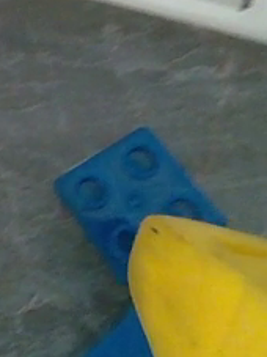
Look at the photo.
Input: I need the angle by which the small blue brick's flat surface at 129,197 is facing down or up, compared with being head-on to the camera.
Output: Up by 6 deg.
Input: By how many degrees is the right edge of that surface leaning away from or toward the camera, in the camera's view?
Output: Away from the camera by 6 deg.
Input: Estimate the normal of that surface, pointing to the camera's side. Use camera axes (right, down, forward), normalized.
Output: [0.11, -0.12, -0.99]
